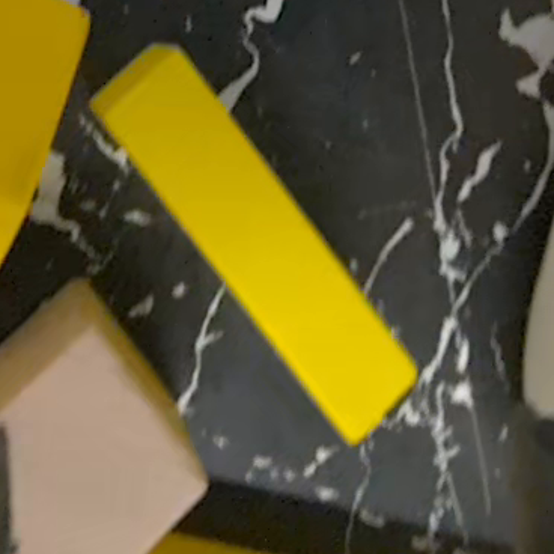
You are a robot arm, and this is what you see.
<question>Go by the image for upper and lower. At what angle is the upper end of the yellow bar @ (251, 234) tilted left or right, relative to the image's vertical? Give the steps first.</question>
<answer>Ends: upper (127, 66); lower (386, 416)
Result: left by 37°</answer>
